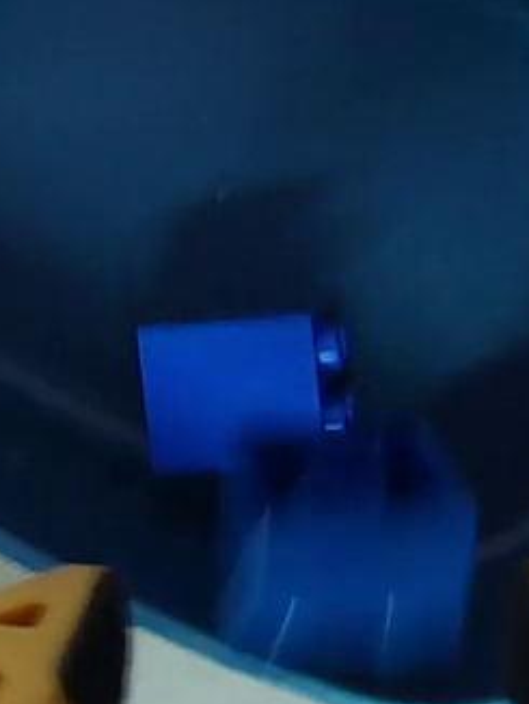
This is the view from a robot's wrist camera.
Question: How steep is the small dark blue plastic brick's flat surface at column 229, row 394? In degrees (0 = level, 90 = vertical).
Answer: 1 degree

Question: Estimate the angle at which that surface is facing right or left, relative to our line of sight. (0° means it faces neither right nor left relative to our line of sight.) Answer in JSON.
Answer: {"direction": "left", "degrees": 13}

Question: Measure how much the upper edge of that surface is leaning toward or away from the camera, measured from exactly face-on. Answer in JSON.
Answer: {"direction": "toward", "degrees": 9}

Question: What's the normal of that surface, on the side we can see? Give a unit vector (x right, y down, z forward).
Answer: (-0.18, 0.10, -0.98)

